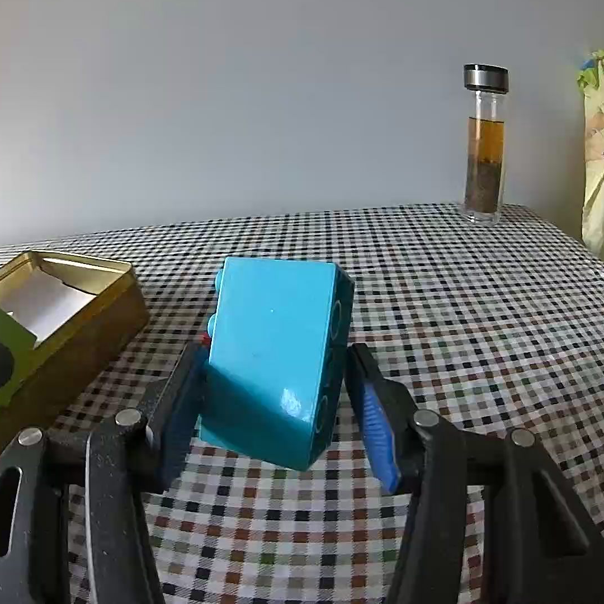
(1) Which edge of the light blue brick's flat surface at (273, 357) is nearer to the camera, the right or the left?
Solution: Right
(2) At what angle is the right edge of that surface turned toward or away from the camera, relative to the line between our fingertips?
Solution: Toward by 21°
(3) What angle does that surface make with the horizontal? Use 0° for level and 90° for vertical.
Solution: 51°
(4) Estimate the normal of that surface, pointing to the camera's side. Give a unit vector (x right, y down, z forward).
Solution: (-0.29, -0.09, -0.95)
